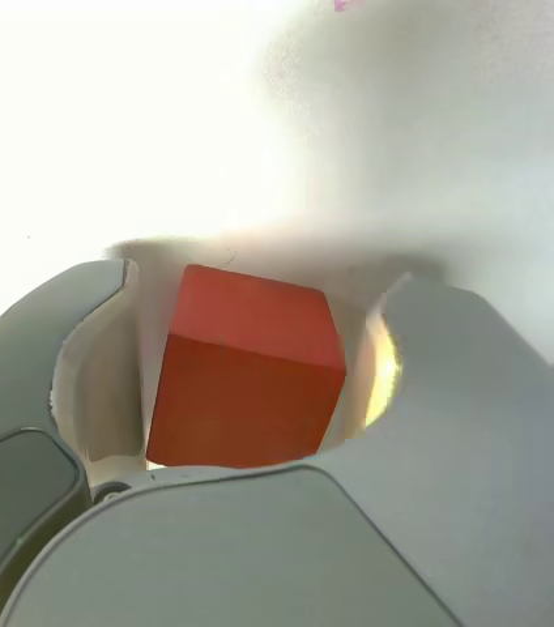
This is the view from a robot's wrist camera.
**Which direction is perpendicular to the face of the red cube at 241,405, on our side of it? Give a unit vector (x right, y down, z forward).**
x=0.04, y=0.41, z=-0.91

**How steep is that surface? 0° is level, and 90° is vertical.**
5°

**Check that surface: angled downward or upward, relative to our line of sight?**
down

